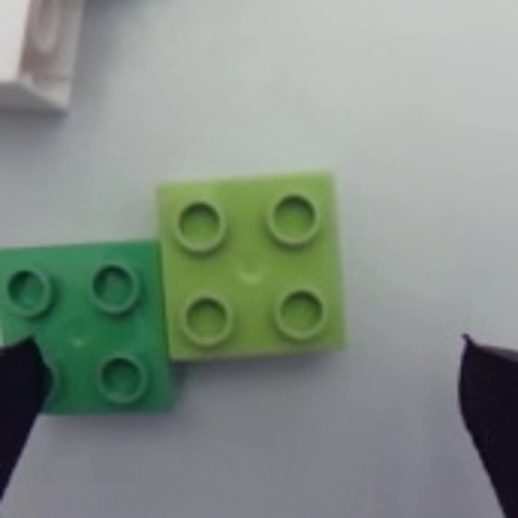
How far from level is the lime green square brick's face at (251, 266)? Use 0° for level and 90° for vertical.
1°.
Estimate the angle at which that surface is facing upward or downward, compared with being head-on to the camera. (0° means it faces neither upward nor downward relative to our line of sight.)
3° down.
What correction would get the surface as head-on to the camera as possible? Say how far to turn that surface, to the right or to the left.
Turn it 3° right.
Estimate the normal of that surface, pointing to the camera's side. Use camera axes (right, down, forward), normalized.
[-0.04, 0.05, -1.00]
